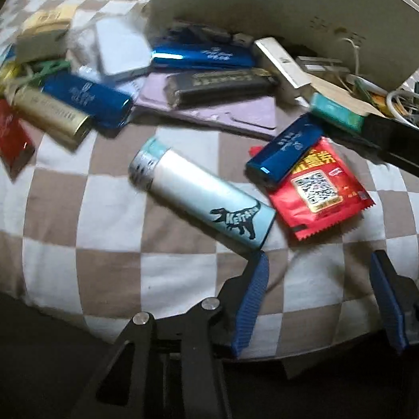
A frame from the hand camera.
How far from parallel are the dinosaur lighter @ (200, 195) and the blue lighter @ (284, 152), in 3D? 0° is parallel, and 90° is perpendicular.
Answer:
80°.
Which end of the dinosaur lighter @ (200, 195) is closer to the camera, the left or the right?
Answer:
The right end.
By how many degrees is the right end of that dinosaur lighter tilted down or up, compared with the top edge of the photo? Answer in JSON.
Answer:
{"direction": "down", "degrees": 31}
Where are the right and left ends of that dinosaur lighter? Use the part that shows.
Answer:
(268, 233) and (136, 153)
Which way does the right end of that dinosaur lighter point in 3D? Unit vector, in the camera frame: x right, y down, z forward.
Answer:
[0.86, 0.49, -0.10]
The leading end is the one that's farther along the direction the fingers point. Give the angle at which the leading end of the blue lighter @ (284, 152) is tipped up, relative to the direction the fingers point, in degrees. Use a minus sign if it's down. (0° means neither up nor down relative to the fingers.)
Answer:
31
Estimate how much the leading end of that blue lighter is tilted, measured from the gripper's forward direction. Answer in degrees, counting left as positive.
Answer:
-29
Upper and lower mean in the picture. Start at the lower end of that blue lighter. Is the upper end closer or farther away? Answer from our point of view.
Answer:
Farther away.
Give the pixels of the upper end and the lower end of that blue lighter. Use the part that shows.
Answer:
(314, 121) and (255, 183)
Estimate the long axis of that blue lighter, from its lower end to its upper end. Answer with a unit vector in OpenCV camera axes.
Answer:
[0.64, -0.69, 0.34]
